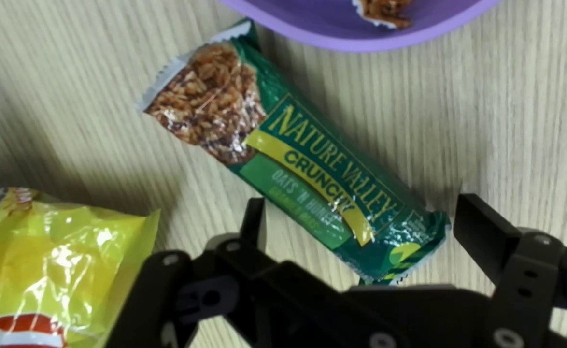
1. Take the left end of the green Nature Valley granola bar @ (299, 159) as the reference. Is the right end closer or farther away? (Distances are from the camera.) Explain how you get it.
Ends: right (421, 265); left (175, 53)
Axis, left to right (right, down, forward): x=0.75, y=0.63, z=0.20
Result: farther away
